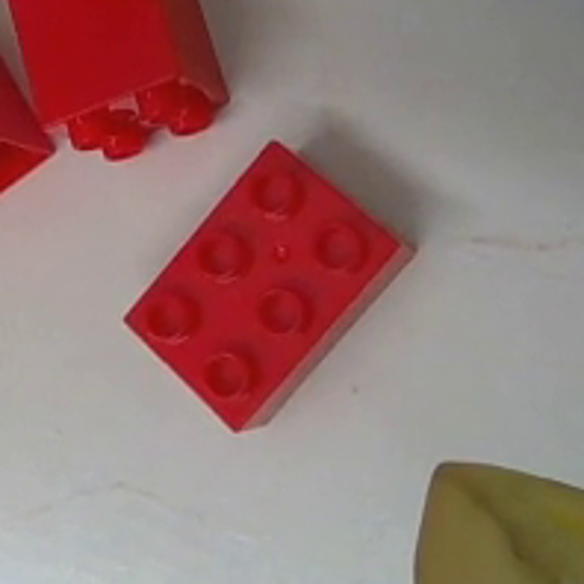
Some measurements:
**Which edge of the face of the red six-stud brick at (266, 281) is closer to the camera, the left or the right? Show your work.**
Normal (right, down, forward): x=-0.24, y=-0.04, z=-0.97
Result: Right.

